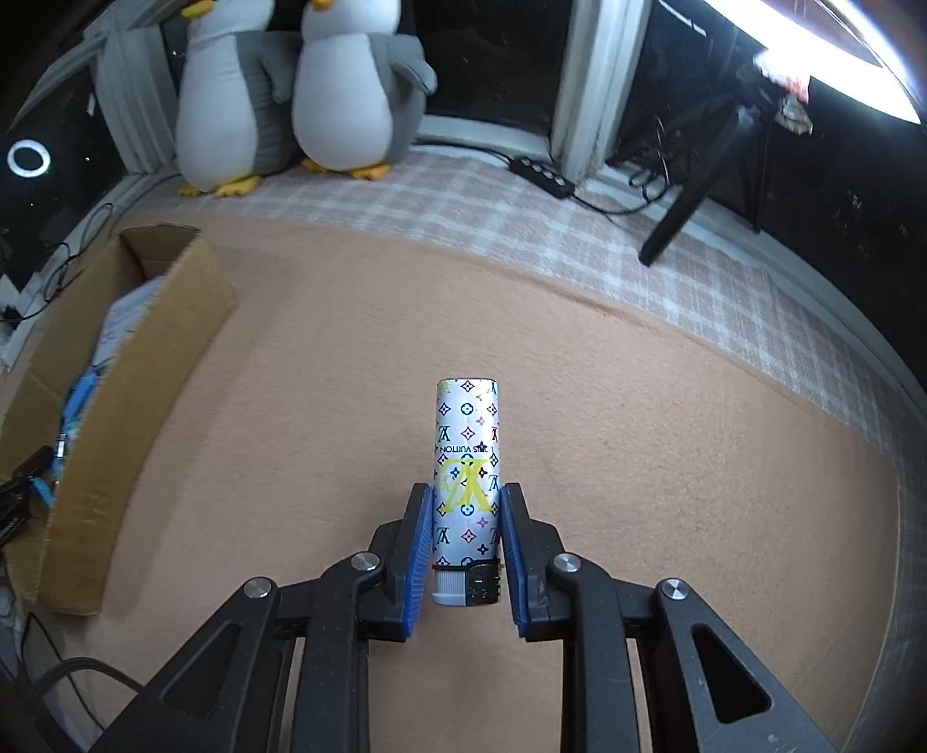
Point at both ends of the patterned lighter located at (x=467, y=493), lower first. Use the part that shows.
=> (x=466, y=607) and (x=468, y=377)
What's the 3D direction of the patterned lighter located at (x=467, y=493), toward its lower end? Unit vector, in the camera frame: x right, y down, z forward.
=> [-0.01, 0.90, -0.44]
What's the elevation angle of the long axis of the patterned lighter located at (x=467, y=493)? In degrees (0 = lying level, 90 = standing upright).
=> 4°
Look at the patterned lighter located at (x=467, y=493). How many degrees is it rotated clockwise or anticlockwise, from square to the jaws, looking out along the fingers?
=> Clockwise by 1°
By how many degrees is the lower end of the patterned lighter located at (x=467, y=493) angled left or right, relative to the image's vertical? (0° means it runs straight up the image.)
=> Left by 1°
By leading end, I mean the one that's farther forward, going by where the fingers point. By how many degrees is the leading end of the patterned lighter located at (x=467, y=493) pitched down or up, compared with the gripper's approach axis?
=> Up by 53°
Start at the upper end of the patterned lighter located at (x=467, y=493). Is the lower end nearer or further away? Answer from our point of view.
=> Nearer
